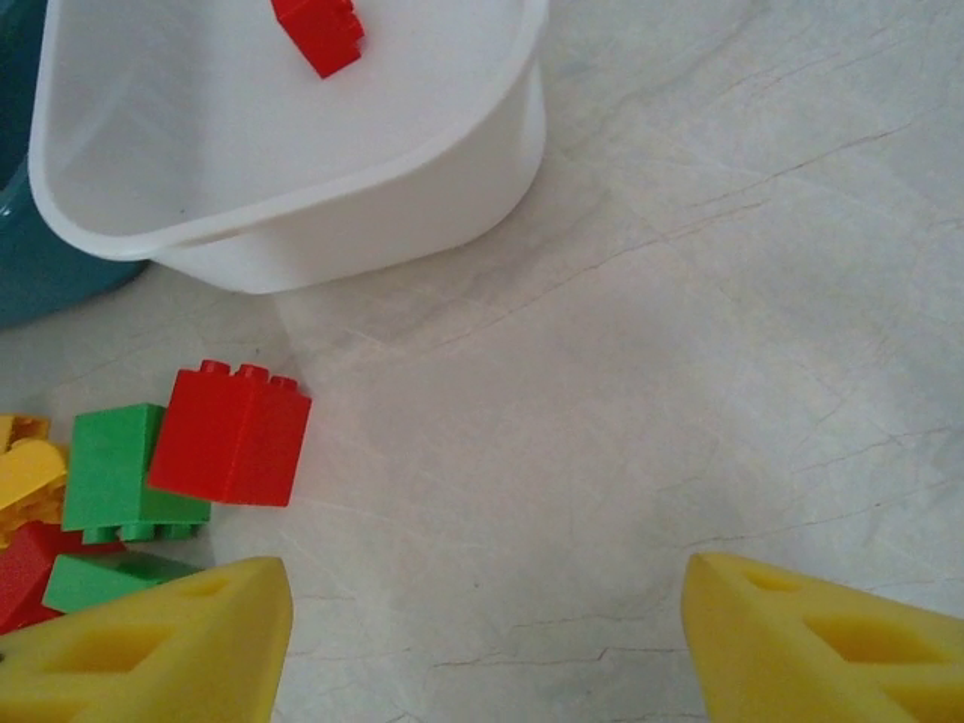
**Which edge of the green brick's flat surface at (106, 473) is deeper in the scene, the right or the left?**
The left edge.

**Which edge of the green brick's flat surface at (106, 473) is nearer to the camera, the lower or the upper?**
The lower edge.

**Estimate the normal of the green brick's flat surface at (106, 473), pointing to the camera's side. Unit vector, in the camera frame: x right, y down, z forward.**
x=-0.29, y=-0.25, z=-0.92

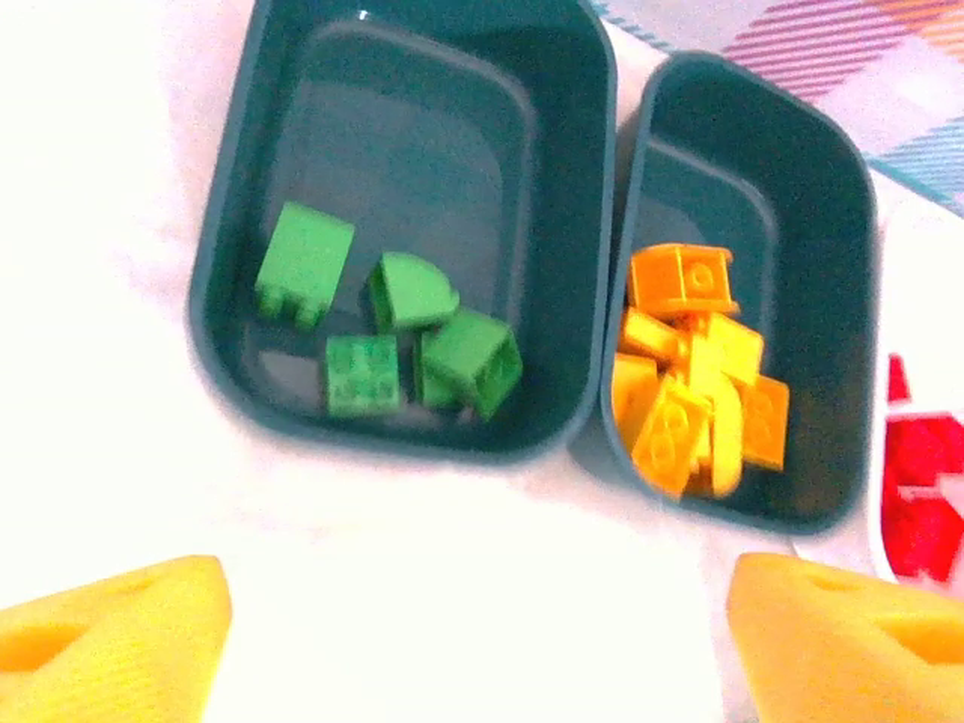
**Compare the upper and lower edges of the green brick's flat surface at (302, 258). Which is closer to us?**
The lower edge.

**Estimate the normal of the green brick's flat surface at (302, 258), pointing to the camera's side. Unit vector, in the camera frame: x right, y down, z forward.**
x=0.39, y=-0.18, z=-0.90

